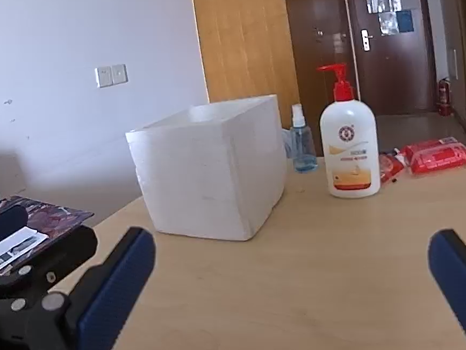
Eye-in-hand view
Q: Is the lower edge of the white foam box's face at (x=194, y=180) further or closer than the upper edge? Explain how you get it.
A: Normal (right, down, forward): x=-0.45, y=0.39, z=-0.80
Result: further
